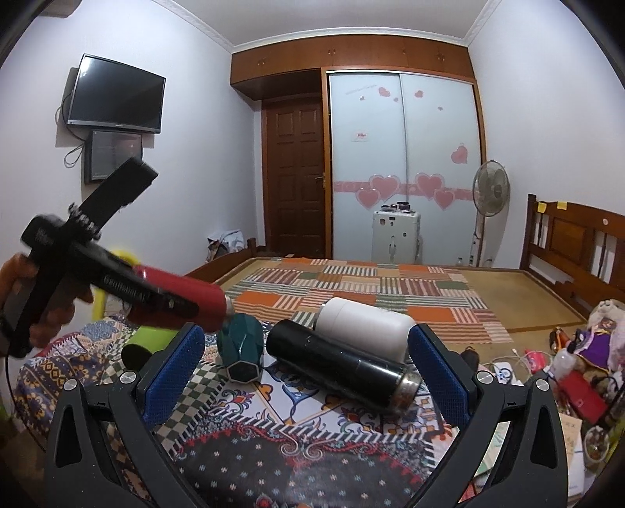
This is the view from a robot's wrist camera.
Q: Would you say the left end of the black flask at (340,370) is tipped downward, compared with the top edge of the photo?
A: No
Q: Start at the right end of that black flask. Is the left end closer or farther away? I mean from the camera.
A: Farther away
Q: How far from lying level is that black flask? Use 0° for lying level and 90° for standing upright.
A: 2 degrees
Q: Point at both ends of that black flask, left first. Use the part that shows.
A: (269,333) and (414,400)
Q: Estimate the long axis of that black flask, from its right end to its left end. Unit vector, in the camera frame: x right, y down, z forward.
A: [-0.78, -0.16, 0.61]
